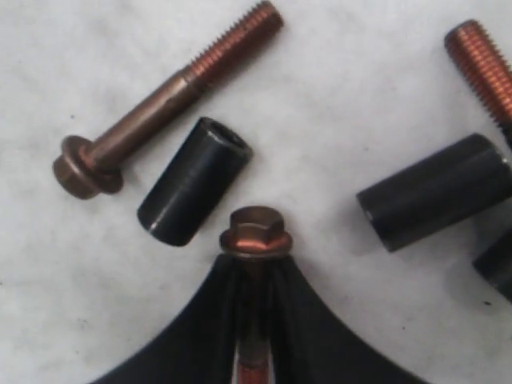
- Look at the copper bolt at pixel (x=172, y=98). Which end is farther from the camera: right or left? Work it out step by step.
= Ends: right (x=276, y=10); left (x=64, y=188)
Axis, left to right (right, down, forward): (0.78, -0.59, -0.19)
Result: left
